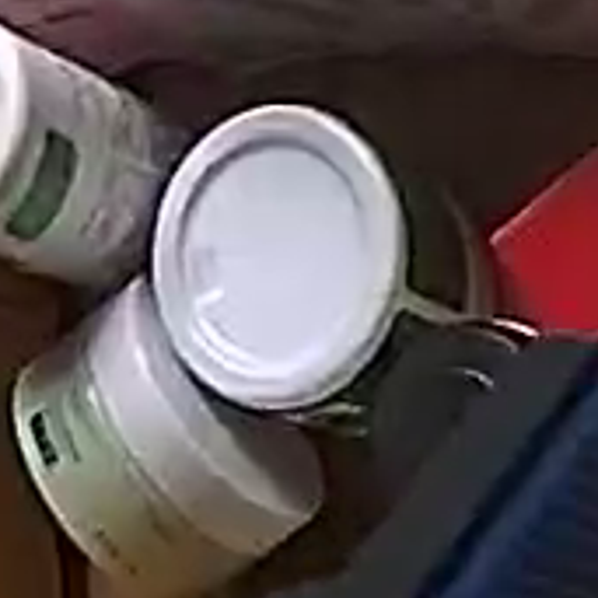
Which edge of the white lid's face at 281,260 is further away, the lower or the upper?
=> upper
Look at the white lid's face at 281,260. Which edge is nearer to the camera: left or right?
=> right
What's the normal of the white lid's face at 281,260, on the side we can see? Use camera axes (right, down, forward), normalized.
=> (-0.52, -0.16, -0.84)
